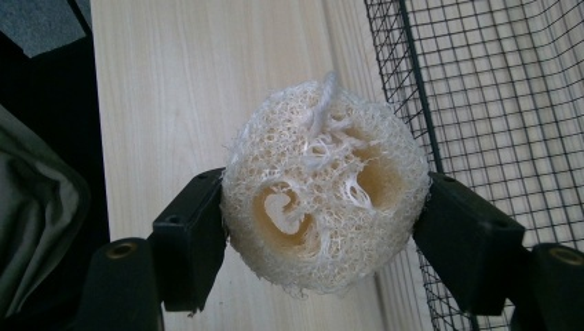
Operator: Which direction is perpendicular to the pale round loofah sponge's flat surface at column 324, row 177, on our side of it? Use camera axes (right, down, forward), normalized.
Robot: [0.06, 0.08, -1.00]
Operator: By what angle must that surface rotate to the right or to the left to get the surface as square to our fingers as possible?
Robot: Turn it 3 degrees left.
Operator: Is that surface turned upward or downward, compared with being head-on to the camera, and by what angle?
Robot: 7 degrees down.
